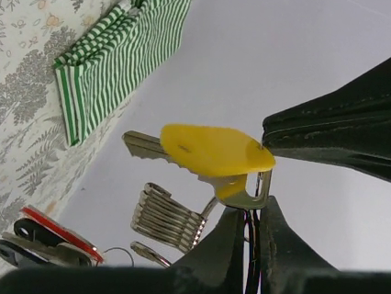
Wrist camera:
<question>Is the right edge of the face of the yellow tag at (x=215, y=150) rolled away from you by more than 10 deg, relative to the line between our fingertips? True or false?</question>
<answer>True</answer>
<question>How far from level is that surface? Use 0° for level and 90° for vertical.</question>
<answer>89 deg</answer>
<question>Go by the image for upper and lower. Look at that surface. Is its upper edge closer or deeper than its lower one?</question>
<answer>Deeper</answer>
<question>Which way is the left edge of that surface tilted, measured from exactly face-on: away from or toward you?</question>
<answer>Toward</answer>
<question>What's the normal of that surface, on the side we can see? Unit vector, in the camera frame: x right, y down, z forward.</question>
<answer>x=0.27, y=-0.57, z=-0.78</answer>
